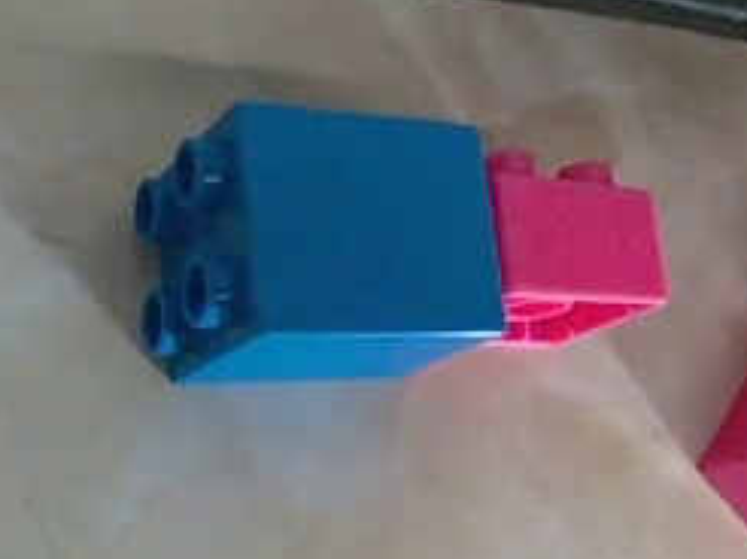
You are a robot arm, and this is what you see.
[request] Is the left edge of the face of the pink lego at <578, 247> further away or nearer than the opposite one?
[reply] nearer
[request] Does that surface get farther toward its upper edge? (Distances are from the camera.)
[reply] yep
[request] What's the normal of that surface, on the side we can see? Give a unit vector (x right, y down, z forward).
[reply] (0.45, -0.26, -0.85)
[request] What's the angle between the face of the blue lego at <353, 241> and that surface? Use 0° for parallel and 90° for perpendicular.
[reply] 1 degree
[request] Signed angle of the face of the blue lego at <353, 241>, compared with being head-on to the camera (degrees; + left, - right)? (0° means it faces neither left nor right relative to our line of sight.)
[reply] -28
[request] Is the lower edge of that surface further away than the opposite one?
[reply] nope
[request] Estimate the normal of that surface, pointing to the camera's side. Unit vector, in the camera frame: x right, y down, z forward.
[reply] (0.47, -0.27, -0.84)
